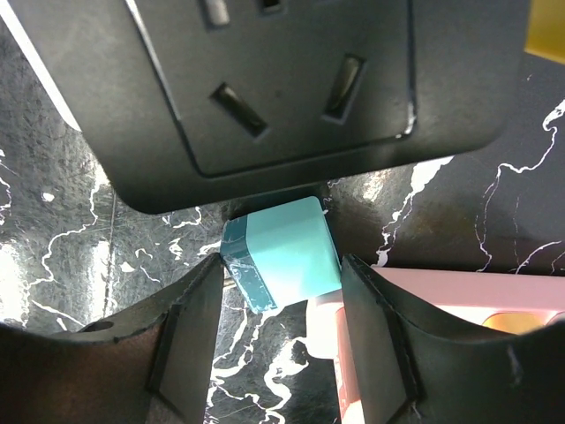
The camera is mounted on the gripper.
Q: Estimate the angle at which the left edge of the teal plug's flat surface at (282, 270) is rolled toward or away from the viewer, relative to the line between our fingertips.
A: 0 degrees
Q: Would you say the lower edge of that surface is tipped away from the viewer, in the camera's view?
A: Yes
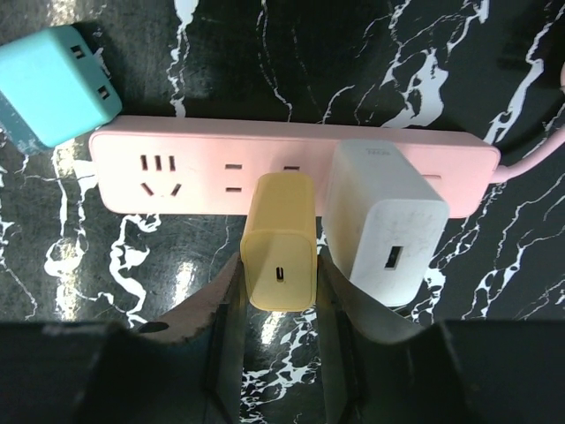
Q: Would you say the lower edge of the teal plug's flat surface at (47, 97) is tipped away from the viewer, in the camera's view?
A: Yes
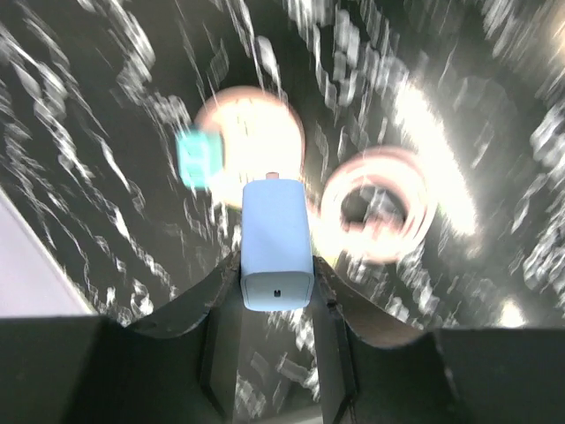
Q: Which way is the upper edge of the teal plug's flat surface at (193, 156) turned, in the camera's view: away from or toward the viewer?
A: Toward
